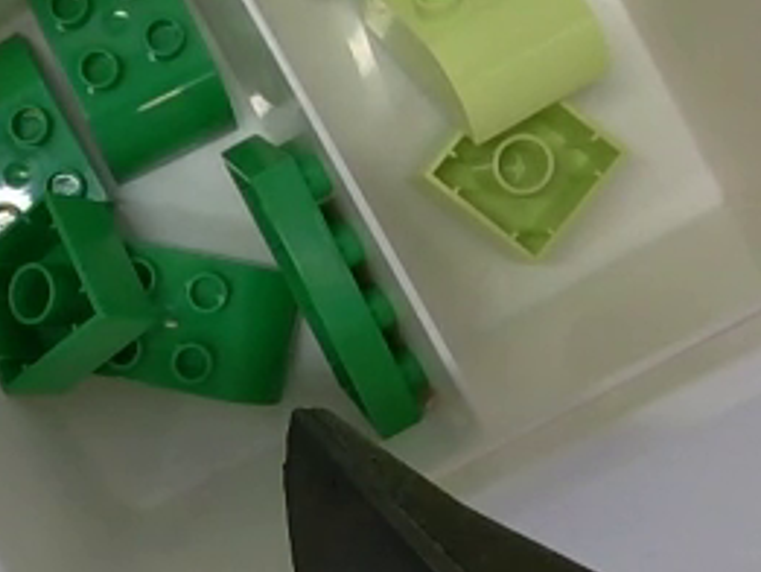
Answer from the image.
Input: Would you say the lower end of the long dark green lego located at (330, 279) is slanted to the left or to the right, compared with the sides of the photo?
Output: right
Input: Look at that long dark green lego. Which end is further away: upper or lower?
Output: lower
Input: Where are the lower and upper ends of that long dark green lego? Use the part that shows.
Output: (405, 428) and (257, 133)
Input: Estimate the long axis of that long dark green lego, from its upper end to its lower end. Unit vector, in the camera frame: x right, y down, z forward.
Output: x=0.40, y=0.85, z=0.35
